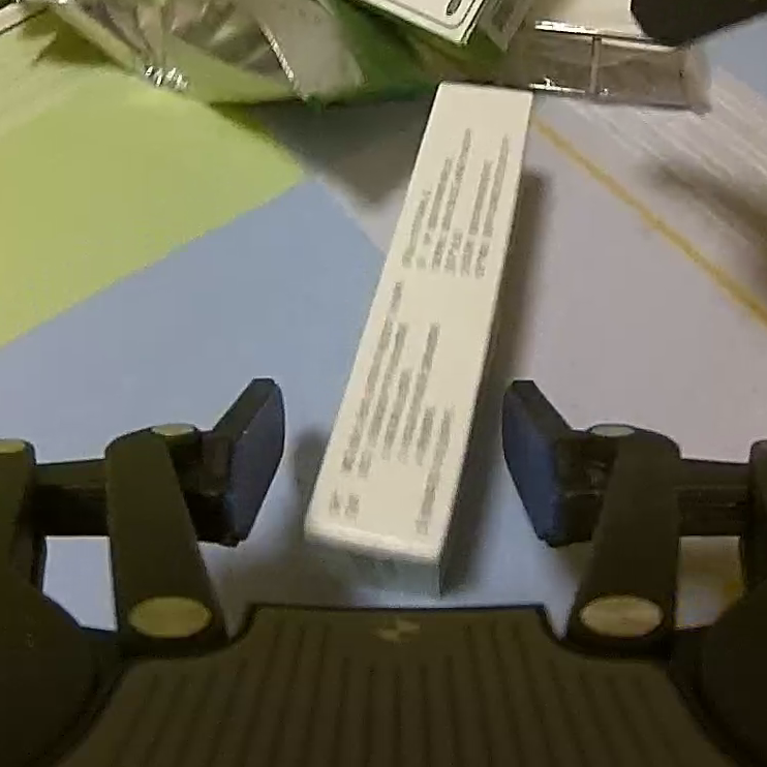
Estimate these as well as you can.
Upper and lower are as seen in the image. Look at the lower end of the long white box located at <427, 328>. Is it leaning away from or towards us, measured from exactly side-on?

towards

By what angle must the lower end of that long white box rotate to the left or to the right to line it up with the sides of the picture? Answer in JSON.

{"turn": "right", "degrees": 13}

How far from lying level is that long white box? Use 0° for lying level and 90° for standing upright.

5°

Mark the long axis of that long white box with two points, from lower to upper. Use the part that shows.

<370, 572> and <481, 83>

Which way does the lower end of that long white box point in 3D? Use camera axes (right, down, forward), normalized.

(-0.22, 0.85, -0.48)

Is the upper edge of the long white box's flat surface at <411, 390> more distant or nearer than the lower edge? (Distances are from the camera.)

more distant

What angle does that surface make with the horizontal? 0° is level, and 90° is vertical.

5°

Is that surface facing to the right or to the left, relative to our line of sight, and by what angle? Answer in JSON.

{"direction": "left", "degrees": 3}

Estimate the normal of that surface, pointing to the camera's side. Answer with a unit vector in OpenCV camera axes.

(-0.08, -0.50, -0.86)

